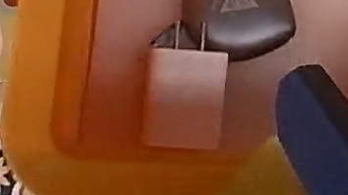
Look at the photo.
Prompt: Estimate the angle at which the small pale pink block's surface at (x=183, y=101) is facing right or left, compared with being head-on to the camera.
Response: 8° right

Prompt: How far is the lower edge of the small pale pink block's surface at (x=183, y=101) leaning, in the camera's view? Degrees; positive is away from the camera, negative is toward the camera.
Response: 5

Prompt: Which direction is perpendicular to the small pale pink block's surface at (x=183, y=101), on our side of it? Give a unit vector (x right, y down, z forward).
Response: (0.12, 0.08, -0.99)

